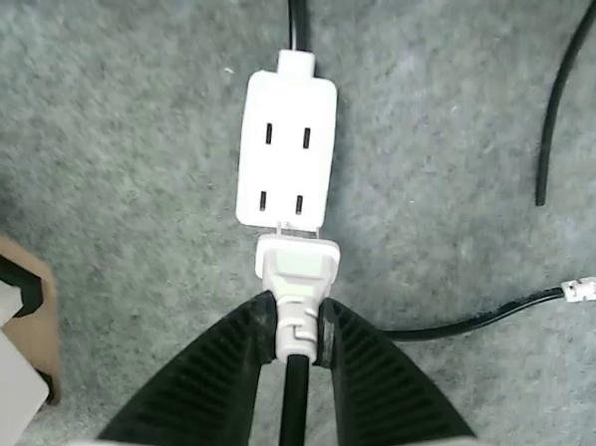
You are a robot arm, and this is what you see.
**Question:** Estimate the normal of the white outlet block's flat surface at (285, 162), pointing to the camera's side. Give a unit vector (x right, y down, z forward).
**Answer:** x=-0.03, y=0.22, z=-0.98

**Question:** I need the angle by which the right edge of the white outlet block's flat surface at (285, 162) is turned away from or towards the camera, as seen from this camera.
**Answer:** 3° towards the camera

